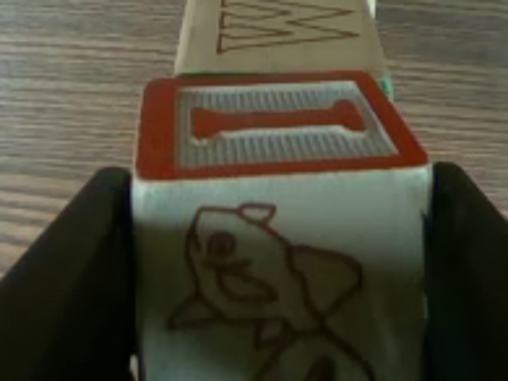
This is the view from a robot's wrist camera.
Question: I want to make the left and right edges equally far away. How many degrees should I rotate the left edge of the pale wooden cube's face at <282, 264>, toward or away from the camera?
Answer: turn it away from the camera by 6°

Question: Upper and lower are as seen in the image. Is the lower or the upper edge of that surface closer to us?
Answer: the upper edge

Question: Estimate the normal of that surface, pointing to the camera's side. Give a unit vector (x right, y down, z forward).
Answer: x=0.06, y=0.35, z=-0.93

